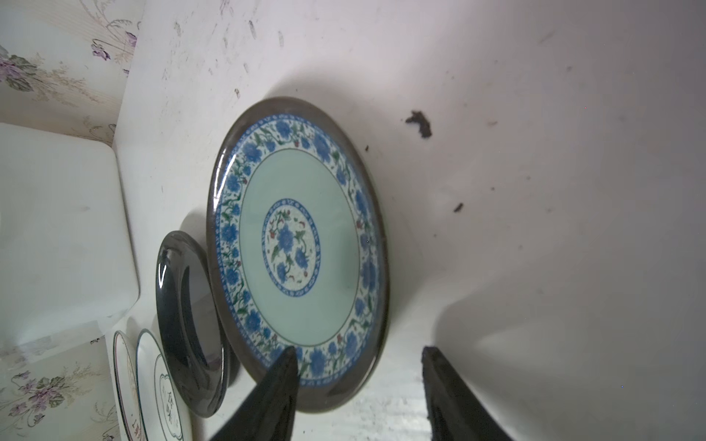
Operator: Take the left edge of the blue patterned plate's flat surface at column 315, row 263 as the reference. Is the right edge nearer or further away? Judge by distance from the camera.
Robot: Nearer.
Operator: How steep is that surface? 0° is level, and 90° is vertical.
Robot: 1°.
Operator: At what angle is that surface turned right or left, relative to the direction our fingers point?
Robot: 40° left.
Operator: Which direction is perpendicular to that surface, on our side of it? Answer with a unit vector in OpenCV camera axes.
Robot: x=-0.62, y=0.07, z=-0.78
